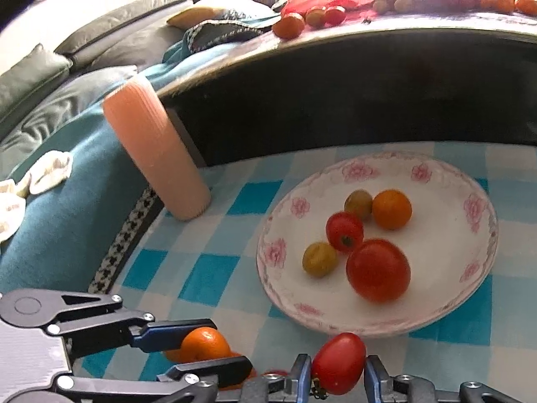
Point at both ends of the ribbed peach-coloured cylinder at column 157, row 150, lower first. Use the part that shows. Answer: column 200, row 214 and column 118, row 87
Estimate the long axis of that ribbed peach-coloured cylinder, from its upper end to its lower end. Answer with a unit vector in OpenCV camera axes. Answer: [0.37, 0.73, 0.57]
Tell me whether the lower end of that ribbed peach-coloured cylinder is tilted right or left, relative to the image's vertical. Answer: Right.
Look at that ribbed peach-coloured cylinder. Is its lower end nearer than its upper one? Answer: No.
